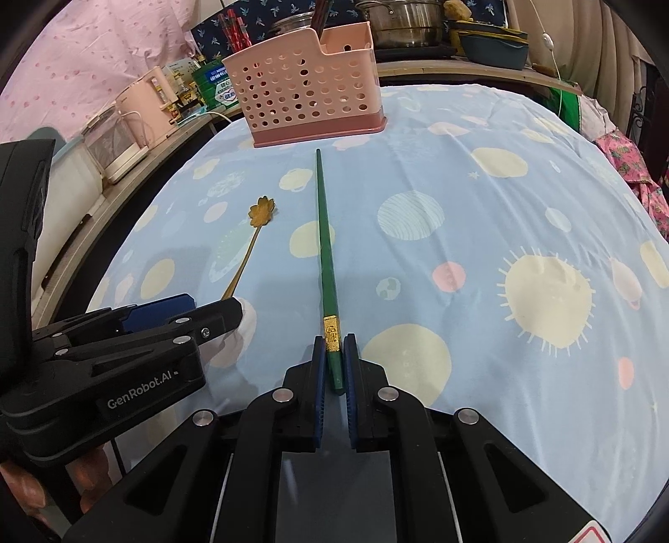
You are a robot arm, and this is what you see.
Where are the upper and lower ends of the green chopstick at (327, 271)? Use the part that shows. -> (318, 148) and (337, 395)
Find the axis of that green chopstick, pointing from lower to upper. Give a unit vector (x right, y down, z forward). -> (-0.08, -0.77, 0.64)
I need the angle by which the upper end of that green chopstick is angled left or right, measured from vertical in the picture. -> 4 deg left
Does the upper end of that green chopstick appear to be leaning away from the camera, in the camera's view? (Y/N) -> Y
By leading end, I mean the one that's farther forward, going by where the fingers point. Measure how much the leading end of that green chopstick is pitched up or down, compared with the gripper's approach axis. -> 37 deg up
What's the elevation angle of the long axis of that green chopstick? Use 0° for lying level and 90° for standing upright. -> 1 deg
